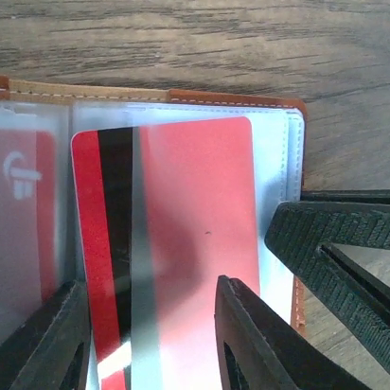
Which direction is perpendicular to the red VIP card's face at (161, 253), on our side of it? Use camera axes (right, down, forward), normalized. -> (0.54, 0.12, -0.83)
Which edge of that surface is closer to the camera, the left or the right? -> the left edge
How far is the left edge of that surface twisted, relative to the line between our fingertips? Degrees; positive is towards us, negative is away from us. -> 26
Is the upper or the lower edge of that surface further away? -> the lower edge
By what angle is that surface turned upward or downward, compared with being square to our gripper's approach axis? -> 21 degrees upward
